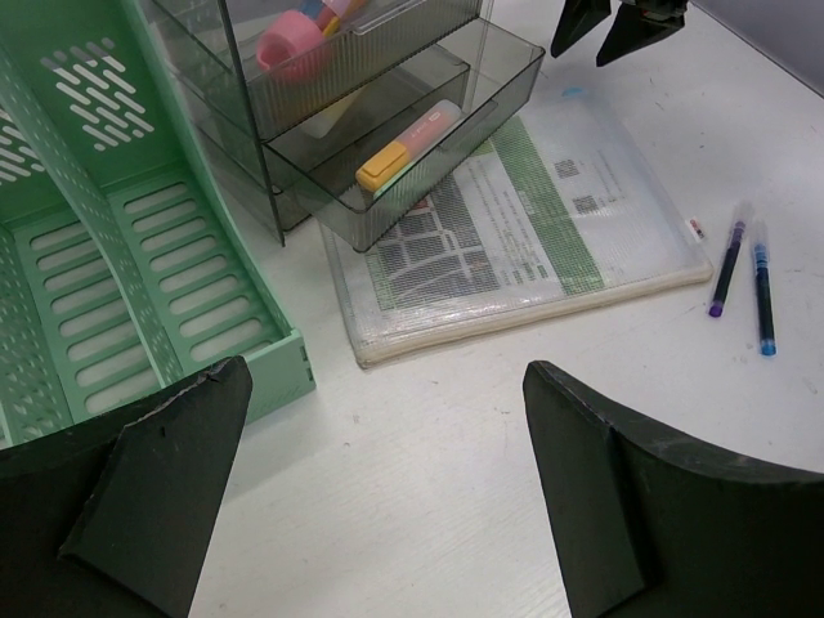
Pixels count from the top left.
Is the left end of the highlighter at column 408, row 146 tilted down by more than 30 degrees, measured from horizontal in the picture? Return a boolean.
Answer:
True
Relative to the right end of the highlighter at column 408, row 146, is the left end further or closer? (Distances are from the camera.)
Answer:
Closer
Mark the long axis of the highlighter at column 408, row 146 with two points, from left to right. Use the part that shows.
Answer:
column 360, row 185 and column 457, row 106
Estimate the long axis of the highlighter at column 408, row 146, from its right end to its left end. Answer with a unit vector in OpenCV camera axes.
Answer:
(-0.62, 0.65, -0.45)
